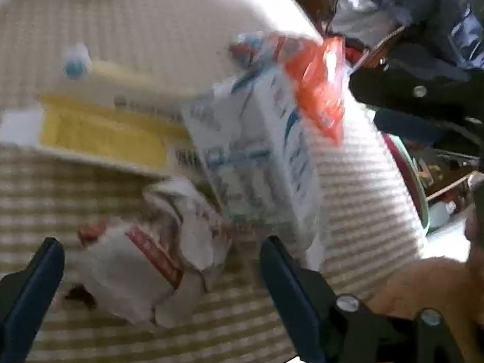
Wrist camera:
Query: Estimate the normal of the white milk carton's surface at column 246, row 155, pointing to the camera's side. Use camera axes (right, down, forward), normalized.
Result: x=-0.40, y=0.39, z=-0.83
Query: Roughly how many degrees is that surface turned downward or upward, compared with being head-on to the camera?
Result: 21 degrees down
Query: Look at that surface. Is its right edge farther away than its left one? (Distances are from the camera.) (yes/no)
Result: No
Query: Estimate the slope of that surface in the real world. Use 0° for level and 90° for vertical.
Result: 75 degrees
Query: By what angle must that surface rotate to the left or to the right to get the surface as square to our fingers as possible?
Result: Turn it 38 degrees right
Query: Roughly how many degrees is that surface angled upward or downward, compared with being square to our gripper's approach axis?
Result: 10 degrees down
